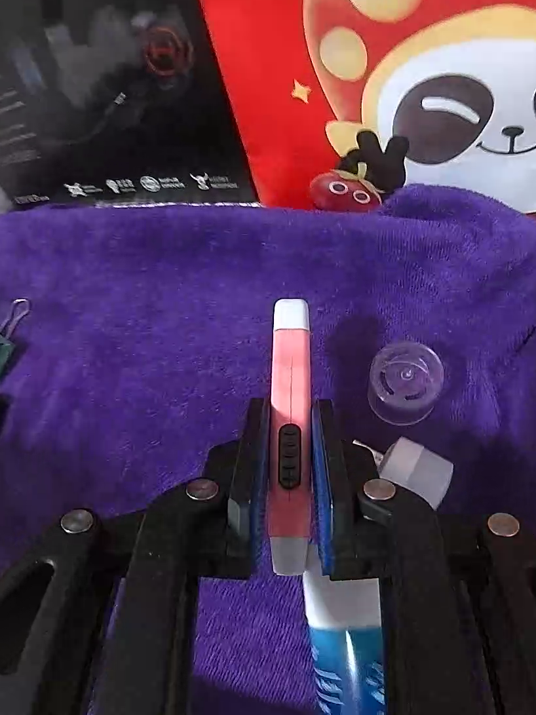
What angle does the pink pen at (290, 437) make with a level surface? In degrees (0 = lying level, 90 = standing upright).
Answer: 2 degrees
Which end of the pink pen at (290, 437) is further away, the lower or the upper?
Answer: upper
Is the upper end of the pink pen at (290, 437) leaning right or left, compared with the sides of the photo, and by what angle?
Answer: right by 1 degree
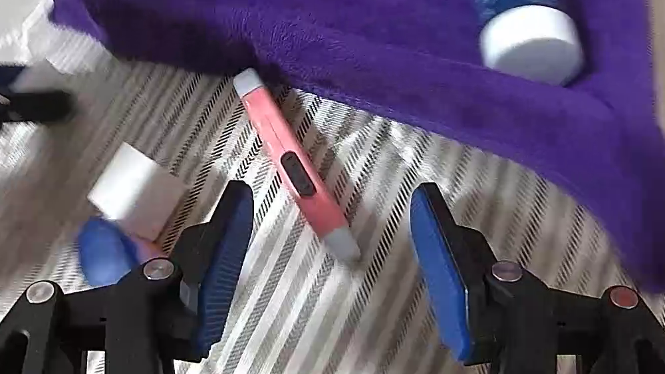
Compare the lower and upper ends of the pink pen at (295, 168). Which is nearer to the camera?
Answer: lower
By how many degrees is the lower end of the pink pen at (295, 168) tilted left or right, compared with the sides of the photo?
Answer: right by 30 degrees
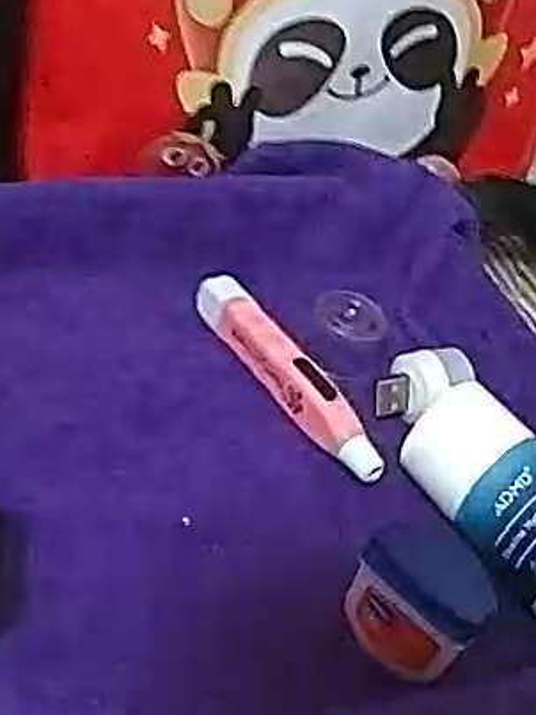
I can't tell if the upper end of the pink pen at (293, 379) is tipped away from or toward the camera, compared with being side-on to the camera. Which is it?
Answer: away
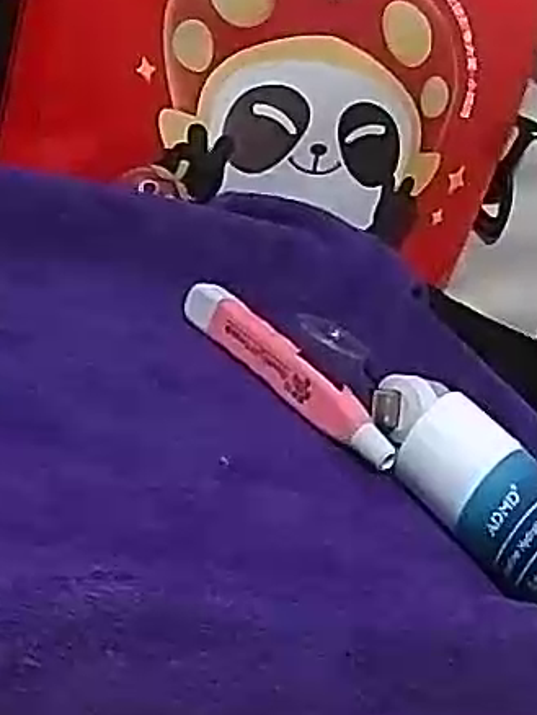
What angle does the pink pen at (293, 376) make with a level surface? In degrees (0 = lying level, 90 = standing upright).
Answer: 2 degrees
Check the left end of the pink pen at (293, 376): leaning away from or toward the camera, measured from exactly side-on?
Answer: away
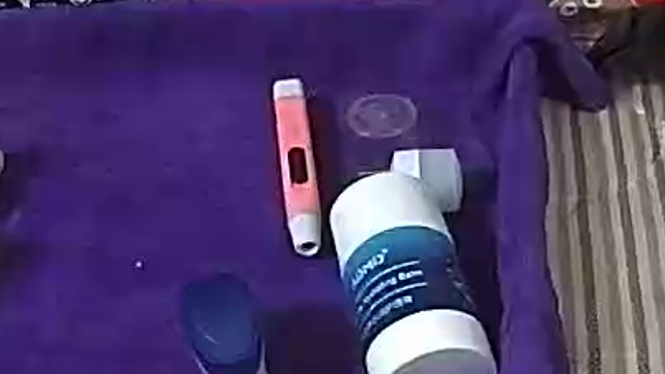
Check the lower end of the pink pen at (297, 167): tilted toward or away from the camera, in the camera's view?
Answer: toward
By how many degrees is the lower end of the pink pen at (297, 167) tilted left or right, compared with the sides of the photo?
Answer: right by 7 degrees
